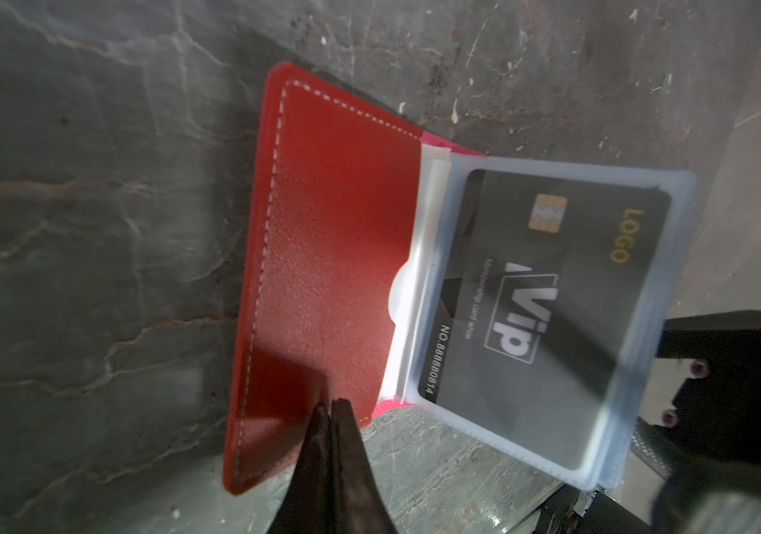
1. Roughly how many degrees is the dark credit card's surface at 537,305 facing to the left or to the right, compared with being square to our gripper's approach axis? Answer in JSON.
{"direction": "left", "degrees": 32}
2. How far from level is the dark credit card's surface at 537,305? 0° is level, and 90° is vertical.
62 degrees.
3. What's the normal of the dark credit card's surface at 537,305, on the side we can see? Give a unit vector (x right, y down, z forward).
[-0.34, 0.07, -0.94]
